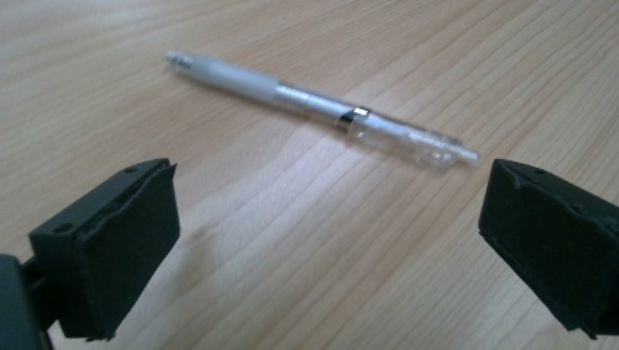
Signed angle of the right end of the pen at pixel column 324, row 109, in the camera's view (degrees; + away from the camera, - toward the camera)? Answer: -1
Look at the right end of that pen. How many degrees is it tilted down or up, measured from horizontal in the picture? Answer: 20° down
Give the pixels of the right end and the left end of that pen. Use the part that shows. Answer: column 477, row 165 and column 166, row 54
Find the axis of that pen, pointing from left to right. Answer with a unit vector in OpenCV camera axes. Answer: [0.94, 0.34, 0.01]
